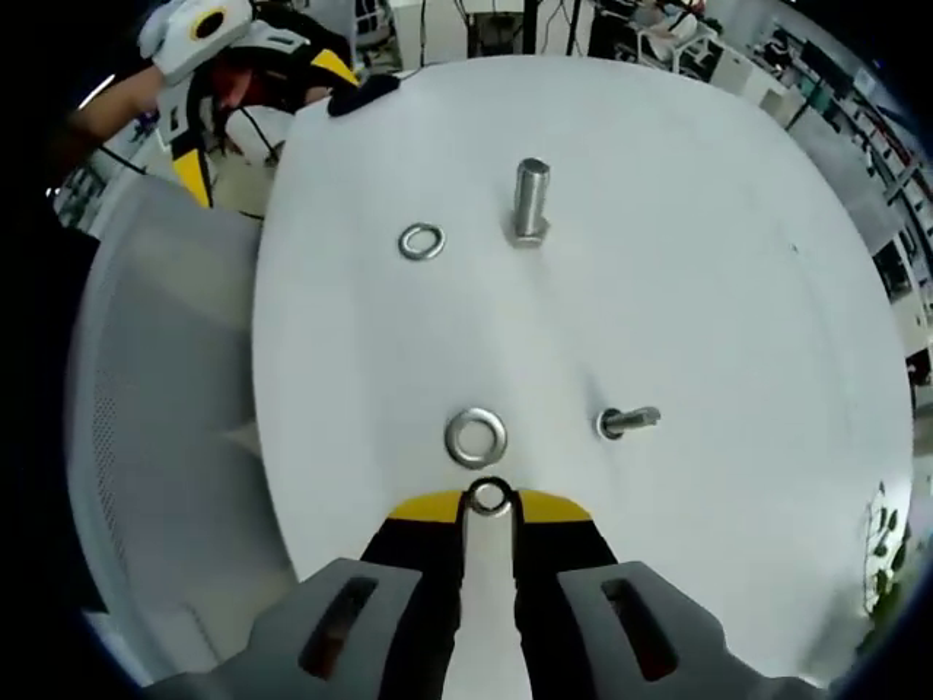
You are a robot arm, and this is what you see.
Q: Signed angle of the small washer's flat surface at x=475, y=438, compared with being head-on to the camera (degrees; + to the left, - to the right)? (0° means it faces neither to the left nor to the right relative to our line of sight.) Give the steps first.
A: Normal (right, down, forward): x=-0.08, y=-0.30, z=-0.95
Result: 3
